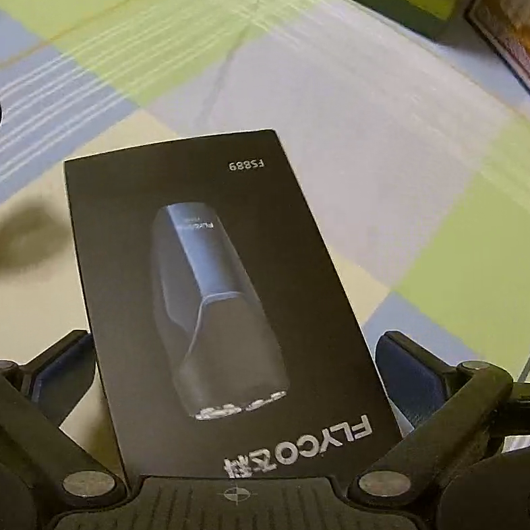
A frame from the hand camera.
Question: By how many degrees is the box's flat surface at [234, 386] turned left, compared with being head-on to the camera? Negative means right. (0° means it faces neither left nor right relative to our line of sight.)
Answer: -6

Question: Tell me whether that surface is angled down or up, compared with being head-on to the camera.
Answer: Up.

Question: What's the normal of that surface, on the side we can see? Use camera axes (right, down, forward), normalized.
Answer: x=0.15, y=-0.46, z=-0.88

